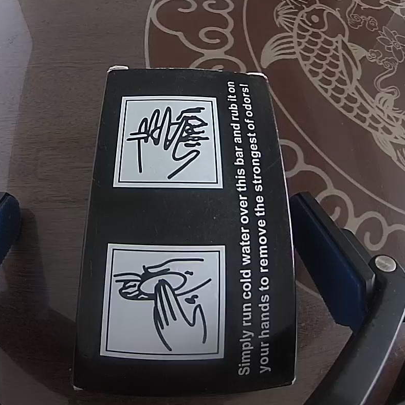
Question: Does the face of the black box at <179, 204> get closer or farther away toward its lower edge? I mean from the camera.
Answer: Closer.

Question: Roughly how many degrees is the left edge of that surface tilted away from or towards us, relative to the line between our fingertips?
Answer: Away by 2 deg.

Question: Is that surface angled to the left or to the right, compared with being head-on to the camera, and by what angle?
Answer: Right by 4 deg.

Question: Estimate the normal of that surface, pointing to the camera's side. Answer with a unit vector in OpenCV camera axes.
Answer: (0.13, -0.30, -0.95)

